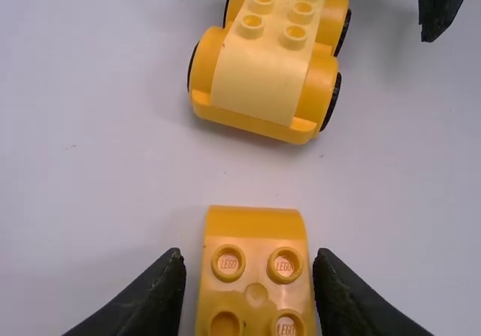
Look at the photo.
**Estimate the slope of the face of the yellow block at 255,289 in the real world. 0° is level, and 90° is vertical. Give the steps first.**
Normal (right, down, forward): [0.04, -0.44, -0.90]
Up: [0.07, -0.48, -0.88]
Result: 3°

